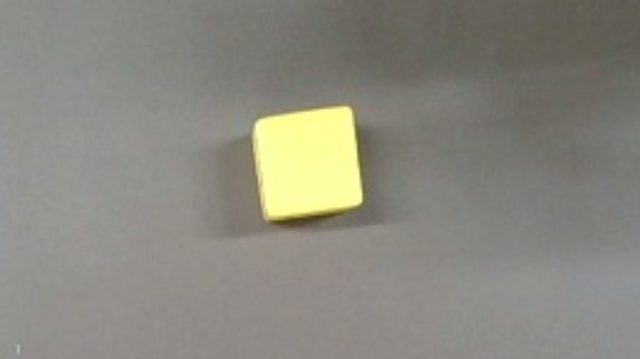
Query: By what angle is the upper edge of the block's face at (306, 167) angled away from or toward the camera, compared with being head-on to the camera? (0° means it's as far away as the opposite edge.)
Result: Away by 7 degrees
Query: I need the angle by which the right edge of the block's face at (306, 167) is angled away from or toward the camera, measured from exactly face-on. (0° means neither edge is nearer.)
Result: Away by 5 degrees
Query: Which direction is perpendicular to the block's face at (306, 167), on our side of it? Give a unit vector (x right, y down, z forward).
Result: x=0.10, y=-0.10, z=-0.99
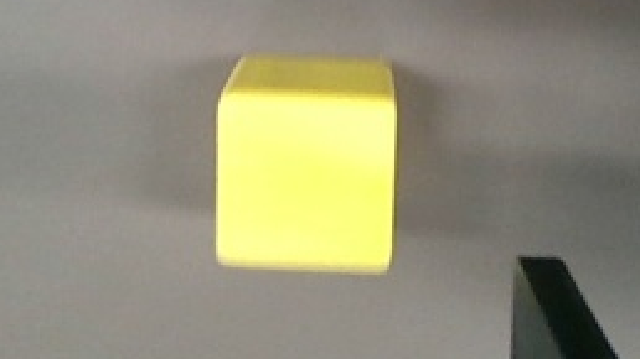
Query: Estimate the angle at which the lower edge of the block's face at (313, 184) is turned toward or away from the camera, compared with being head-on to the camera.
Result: Away by 20 degrees
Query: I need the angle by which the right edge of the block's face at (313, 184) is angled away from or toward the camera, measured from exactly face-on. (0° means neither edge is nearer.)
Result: Toward by 2 degrees
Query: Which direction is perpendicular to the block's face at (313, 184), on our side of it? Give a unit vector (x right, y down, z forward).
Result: x=-0.03, y=0.34, z=-0.94
